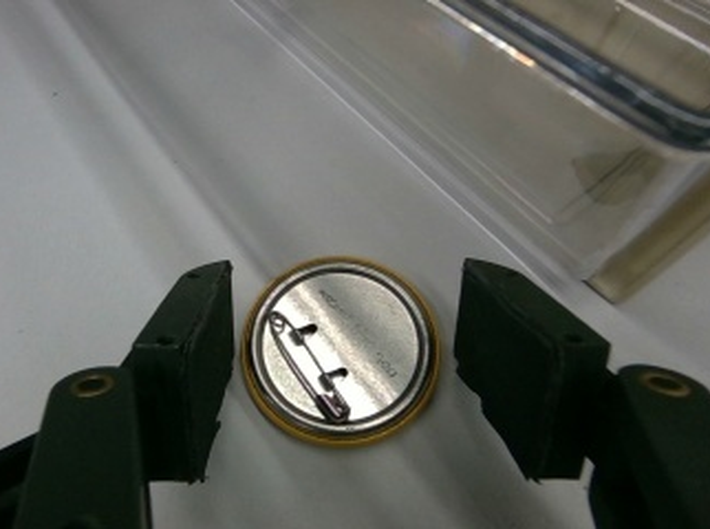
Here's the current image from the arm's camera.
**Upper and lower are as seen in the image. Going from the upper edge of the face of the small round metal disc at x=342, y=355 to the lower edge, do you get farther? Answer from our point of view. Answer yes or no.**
no

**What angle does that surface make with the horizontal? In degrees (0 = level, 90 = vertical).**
2 deg

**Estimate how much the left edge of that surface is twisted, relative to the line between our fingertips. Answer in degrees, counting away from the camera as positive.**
1

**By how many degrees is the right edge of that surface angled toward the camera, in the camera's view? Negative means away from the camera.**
-3

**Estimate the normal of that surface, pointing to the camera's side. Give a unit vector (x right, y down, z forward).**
(0.07, -0.52, -0.85)

